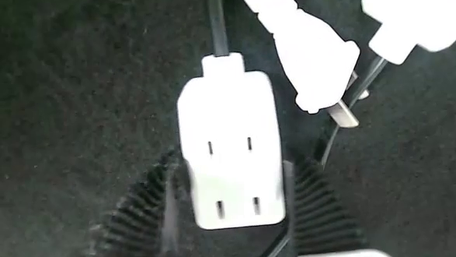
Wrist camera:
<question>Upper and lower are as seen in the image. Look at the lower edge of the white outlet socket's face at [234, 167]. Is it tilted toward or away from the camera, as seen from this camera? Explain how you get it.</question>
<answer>Normal (right, down, forward): (-0.04, 0.42, -0.91)
Result: Away from the camera.</answer>
